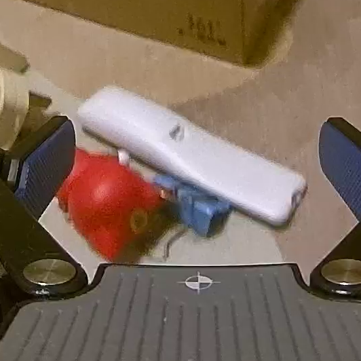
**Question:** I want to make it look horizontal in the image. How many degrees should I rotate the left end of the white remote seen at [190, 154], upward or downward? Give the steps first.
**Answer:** Ends: left [84, 98]; right [298, 204]
Result: Turn it 26 deg downward

